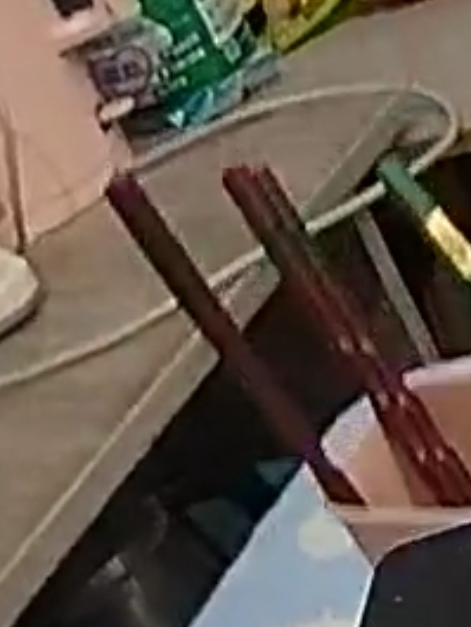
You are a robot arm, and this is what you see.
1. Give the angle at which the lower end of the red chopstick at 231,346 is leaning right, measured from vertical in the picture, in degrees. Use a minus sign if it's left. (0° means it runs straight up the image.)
36
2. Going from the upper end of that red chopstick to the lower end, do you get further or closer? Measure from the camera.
Further.
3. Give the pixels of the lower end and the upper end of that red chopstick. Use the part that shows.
355,509 and 113,178
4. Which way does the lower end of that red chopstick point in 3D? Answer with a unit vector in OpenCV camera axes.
x=0.52, y=0.73, z=0.45
